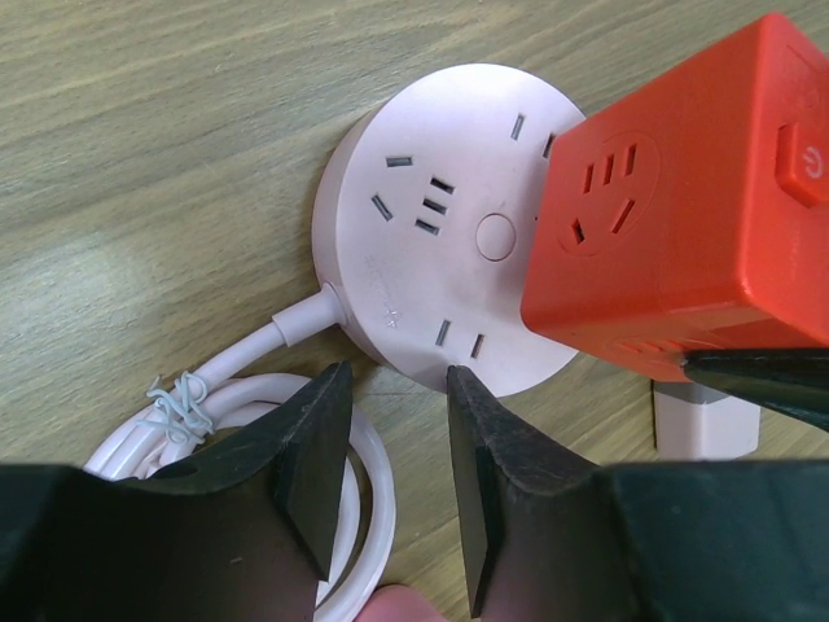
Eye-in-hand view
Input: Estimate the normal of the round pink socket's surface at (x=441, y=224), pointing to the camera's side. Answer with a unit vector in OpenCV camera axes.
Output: [0.37, 0.09, -0.93]
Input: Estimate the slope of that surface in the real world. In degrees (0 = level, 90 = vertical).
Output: 2 degrees.
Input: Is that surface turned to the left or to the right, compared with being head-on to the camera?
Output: Right.
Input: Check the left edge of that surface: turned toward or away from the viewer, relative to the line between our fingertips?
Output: Toward.
